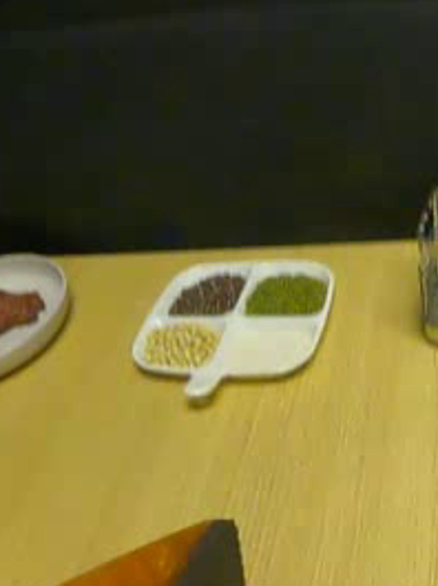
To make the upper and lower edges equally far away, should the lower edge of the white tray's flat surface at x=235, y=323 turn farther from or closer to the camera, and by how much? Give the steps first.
Normal (right, down, forward): [-0.23, -0.80, -0.55]
Result: Turn it 52 degrees farther from the camera.
